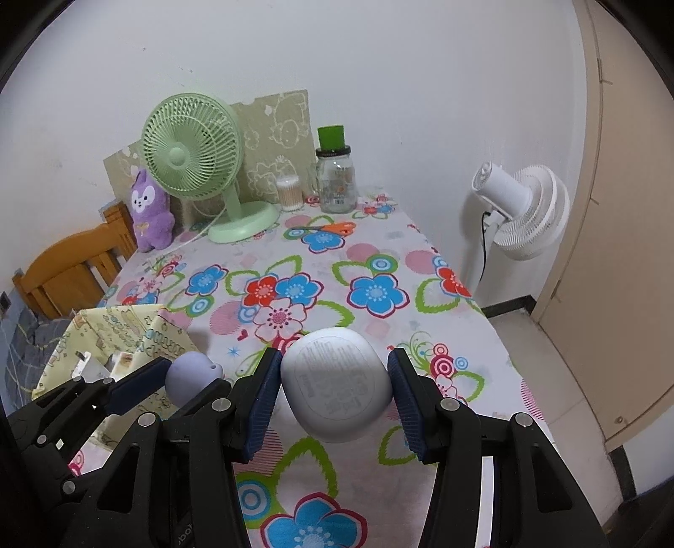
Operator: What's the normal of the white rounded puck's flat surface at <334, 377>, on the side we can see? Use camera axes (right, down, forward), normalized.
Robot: (-0.07, -0.65, -0.76)
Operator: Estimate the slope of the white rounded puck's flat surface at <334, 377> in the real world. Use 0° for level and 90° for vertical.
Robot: 11 deg.
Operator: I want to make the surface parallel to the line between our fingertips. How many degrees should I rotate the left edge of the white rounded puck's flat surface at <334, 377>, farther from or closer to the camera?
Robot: Turn it 5 deg closer to the camera.
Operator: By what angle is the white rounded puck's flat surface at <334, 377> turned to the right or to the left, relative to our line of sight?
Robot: 5 deg left.
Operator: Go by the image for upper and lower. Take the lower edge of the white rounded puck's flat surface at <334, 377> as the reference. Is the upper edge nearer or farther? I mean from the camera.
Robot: Farther.
